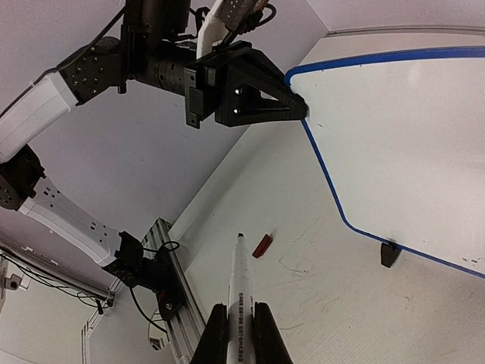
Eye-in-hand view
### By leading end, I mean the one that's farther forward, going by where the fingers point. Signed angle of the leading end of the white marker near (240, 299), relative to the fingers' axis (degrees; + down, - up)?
5

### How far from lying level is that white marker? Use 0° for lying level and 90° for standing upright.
18°

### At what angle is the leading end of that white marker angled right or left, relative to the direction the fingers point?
1° left

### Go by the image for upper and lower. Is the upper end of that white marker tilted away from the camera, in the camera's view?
Yes

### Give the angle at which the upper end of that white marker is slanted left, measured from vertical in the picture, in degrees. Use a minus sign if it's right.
1

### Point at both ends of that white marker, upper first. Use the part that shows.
(239, 234) and (241, 363)

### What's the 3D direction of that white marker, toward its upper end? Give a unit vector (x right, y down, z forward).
[-0.01, -0.37, 0.93]

